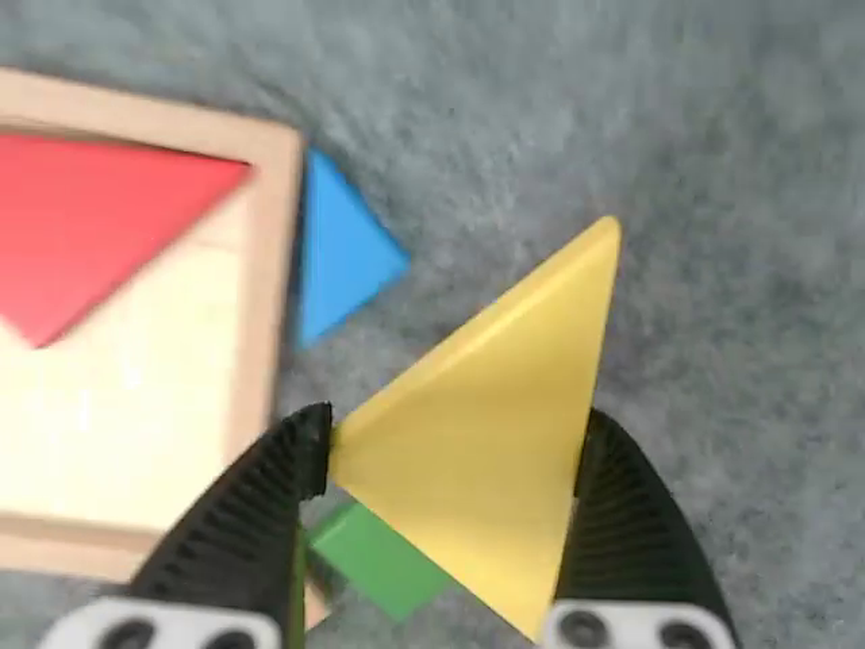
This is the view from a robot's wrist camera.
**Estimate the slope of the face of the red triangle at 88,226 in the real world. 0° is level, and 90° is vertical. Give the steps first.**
Normal (right, down, forward): [0.07, 0.19, -0.98]
Up: [0.08, 0.19, -0.98]
Result: 0 degrees

